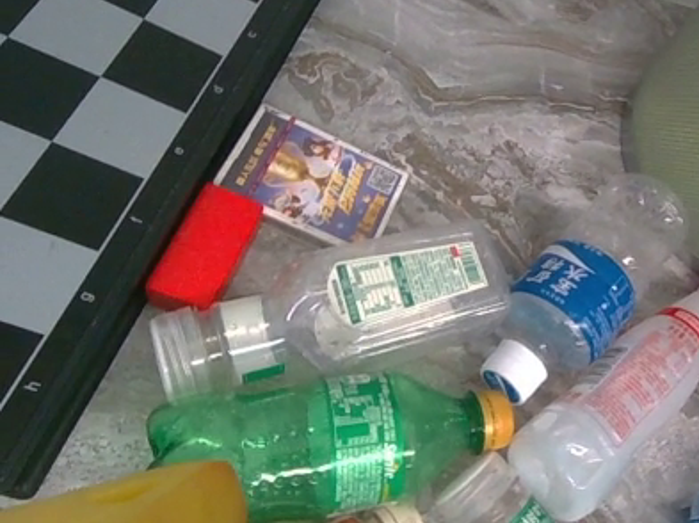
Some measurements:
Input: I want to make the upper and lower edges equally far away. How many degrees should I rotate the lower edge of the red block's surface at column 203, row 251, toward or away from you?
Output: Turn it 20 deg away from me
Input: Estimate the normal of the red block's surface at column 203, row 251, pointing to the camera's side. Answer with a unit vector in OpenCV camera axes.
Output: [0.18, -0.34, -0.92]
